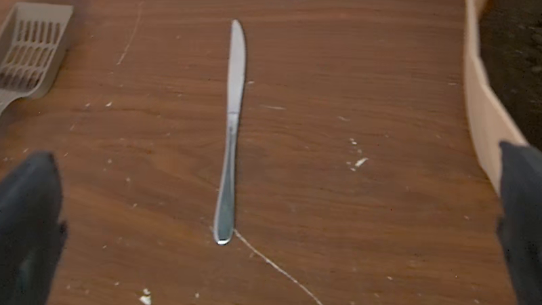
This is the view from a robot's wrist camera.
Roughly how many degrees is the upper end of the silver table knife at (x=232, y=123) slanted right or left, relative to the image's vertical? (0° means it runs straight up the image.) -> right by 4°
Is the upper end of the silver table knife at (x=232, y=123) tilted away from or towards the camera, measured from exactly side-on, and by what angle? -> away by 18°
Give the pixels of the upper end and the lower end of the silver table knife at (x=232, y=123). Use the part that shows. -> (x=240, y=20) and (x=223, y=244)
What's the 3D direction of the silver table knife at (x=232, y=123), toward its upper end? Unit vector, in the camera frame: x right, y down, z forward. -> [0.04, -0.97, 0.25]
